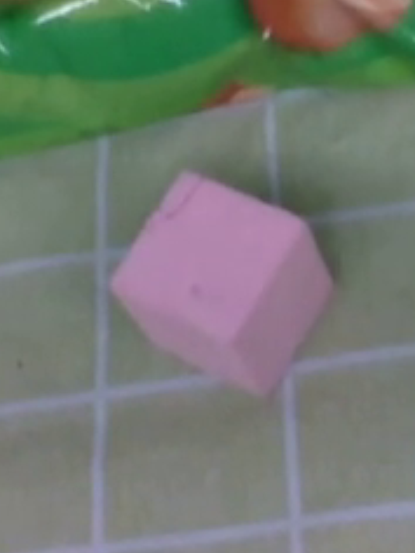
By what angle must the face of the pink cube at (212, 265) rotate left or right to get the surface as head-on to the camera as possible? turn it right by 17 degrees
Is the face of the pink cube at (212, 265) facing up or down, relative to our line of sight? up
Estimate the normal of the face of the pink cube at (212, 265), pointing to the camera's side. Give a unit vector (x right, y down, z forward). (-0.27, -0.42, -0.86)
